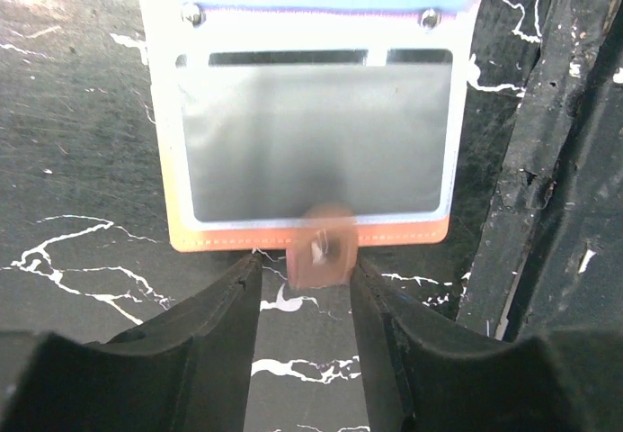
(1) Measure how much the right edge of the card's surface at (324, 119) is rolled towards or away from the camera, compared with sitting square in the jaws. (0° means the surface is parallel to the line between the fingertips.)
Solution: 5° away from the camera.
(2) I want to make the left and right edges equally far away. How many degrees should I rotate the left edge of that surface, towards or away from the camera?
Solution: Turn it 8° away from the camera.
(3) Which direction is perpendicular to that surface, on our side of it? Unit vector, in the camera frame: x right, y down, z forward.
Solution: (0.10, 0.31, -0.95)
